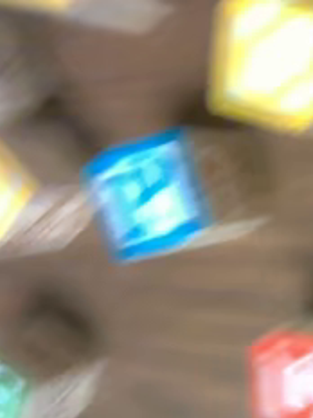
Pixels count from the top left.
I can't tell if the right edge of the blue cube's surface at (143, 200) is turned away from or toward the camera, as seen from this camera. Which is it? Toward the camera
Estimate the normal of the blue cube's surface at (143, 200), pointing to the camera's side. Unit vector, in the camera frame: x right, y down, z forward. x=-0.66, y=0.09, z=-0.74
